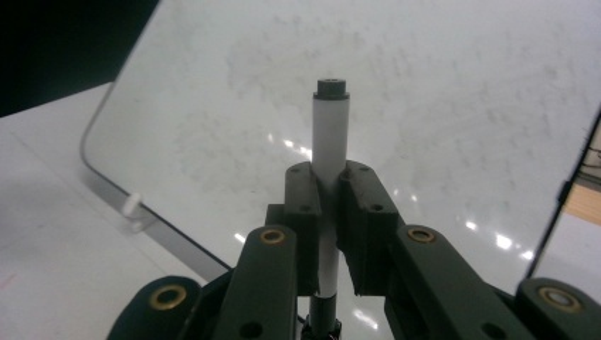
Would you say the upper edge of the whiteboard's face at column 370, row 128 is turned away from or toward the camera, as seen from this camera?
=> Away from the camera
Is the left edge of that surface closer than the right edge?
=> No
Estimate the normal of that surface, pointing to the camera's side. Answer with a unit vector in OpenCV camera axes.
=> (-0.34, -0.24, -0.91)
